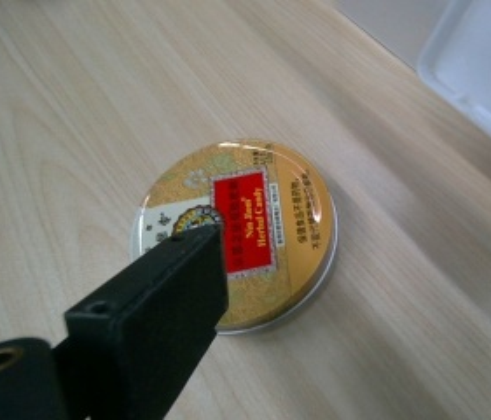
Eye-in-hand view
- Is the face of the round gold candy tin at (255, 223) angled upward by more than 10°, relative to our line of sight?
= Yes
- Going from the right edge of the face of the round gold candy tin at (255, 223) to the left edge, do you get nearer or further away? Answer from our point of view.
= Further away
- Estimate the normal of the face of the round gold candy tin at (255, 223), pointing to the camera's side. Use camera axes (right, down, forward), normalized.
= x=-0.29, y=-0.43, z=-0.85
